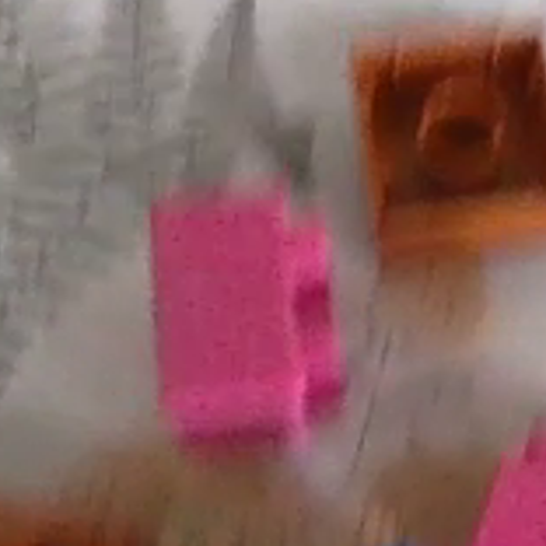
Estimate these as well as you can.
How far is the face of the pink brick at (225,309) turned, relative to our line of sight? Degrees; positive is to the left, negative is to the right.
9
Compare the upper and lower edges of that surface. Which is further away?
upper
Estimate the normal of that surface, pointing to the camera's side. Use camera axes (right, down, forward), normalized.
x=-0.11, y=-0.32, z=-0.94
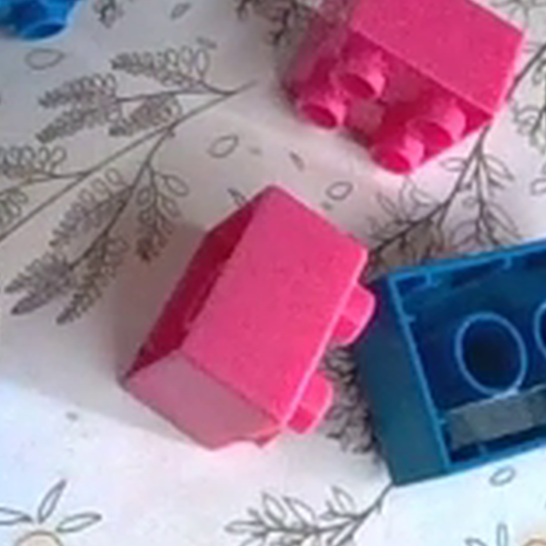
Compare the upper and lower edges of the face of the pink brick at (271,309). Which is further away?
upper
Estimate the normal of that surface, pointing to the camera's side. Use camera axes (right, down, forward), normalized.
x=0.34, y=-0.21, z=-0.92
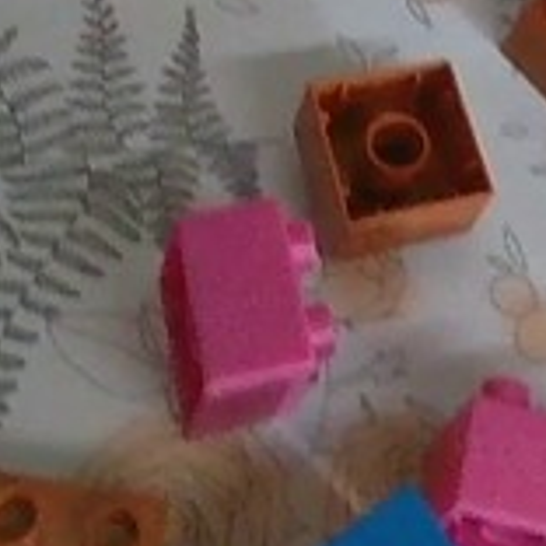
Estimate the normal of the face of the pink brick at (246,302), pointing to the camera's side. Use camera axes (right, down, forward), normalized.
x=0.14, y=-0.34, z=-0.93
